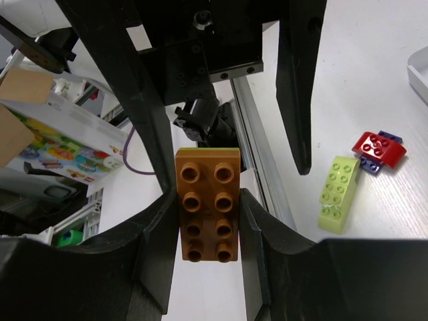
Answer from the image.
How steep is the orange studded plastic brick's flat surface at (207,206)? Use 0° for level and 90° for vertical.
58°
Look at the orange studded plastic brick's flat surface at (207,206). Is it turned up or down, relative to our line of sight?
Down
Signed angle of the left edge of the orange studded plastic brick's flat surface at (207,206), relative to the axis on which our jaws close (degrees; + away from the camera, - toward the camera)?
2
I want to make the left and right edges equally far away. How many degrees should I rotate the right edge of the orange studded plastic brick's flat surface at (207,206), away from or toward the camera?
Turn it away from the camera by 5°
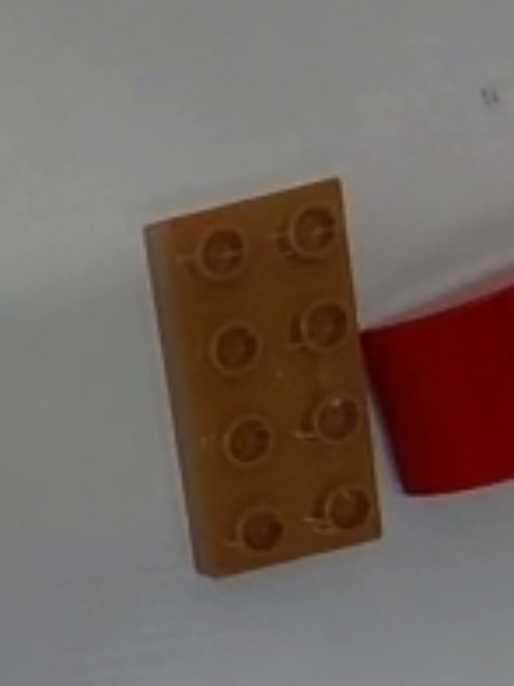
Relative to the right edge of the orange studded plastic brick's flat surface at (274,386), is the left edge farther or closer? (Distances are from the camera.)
Closer
